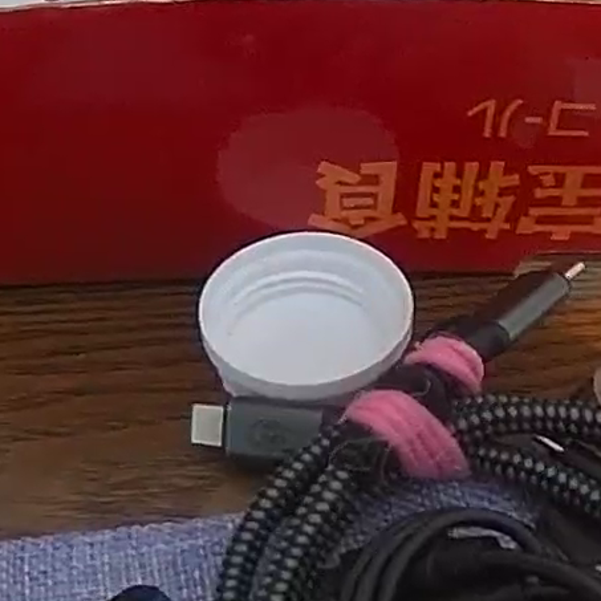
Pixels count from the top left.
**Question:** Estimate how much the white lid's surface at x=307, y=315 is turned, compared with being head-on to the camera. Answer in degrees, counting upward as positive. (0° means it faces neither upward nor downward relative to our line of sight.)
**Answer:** 40

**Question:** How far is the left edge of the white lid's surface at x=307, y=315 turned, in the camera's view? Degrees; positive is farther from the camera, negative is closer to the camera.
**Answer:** 3

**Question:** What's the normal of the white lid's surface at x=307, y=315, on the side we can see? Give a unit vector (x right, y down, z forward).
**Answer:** [-0.05, -0.66, -0.75]

